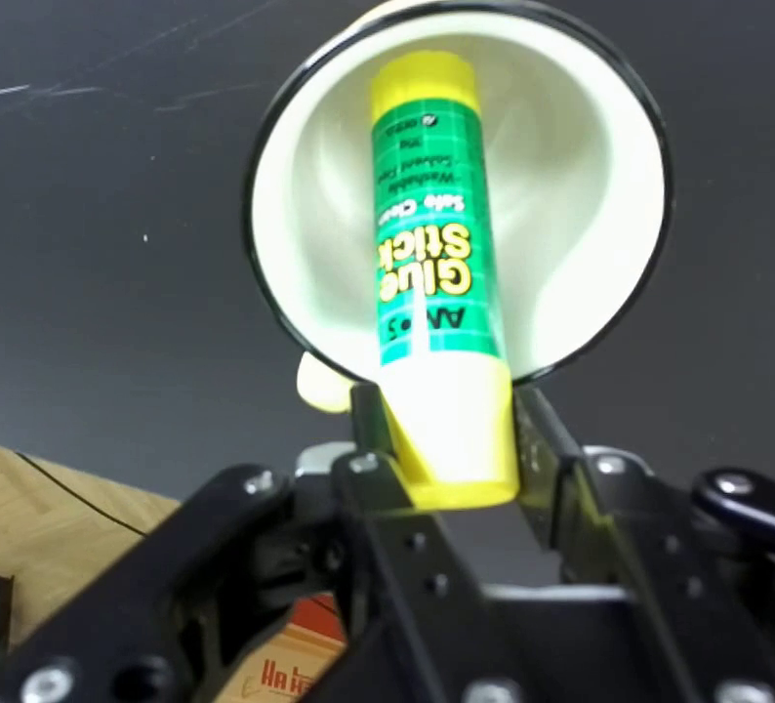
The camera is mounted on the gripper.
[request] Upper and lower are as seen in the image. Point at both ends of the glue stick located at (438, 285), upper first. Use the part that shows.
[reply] (421, 50) and (455, 507)
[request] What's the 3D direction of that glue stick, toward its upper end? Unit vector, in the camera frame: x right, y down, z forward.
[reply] (-0.05, -0.96, 0.28)
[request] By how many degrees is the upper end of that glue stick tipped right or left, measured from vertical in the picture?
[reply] left by 4 degrees
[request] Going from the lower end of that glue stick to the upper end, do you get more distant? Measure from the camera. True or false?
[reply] true
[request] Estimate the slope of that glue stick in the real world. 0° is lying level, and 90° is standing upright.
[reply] 48 degrees
